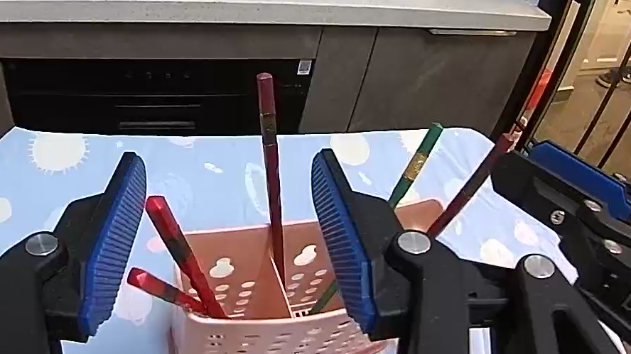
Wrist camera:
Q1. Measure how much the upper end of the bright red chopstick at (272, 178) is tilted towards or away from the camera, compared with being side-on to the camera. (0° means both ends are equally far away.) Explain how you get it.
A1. Ends: upper (263, 73); lower (280, 283)
Axis, lower to upper (right, down, forward): x=-0.03, y=-0.84, z=-0.54
Result: 35° towards

